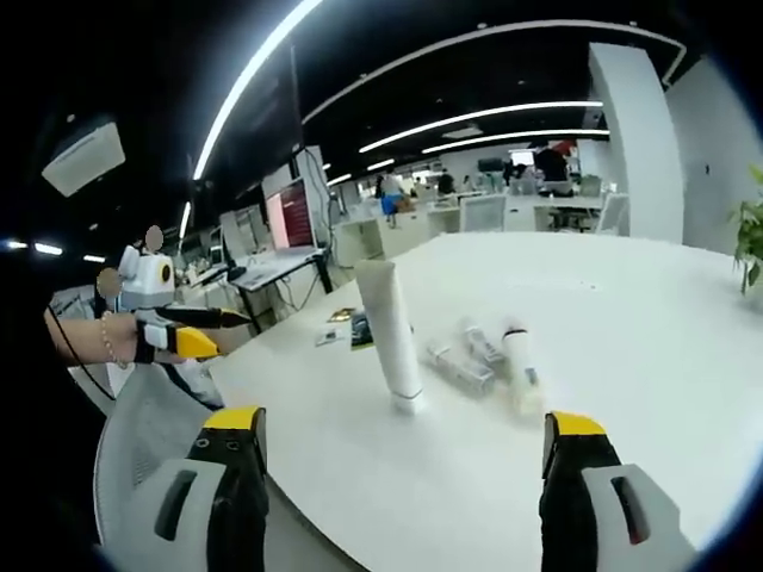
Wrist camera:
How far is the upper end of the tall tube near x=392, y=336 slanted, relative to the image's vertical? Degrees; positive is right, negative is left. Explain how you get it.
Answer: Ends: upper x=372, y=259; lower x=414, y=413
Result: -15
